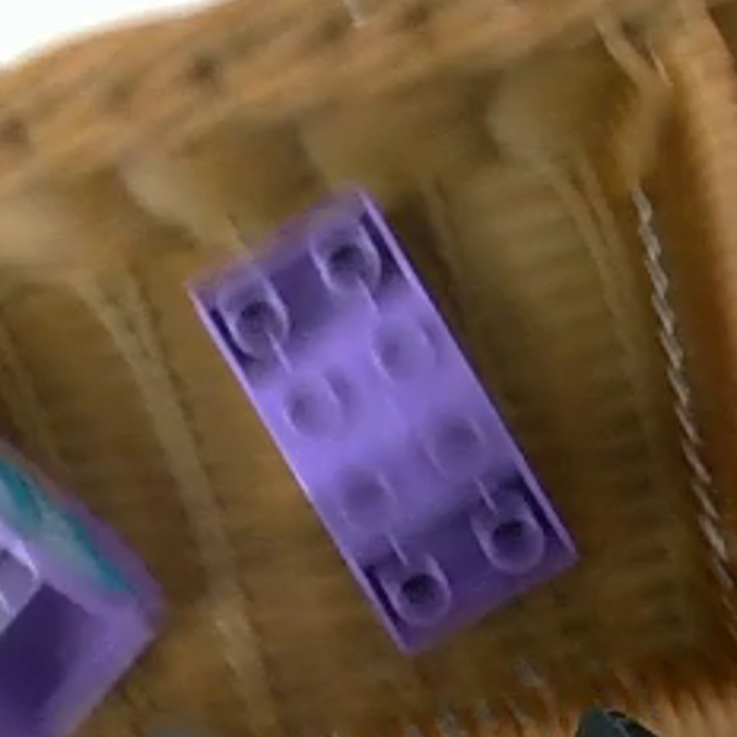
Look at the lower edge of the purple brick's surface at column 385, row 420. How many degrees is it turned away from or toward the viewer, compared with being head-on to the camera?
toward by 3 degrees
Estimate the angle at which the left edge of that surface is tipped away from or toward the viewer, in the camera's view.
away by 3 degrees
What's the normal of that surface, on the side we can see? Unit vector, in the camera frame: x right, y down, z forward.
(-0.06, -0.09, -0.99)
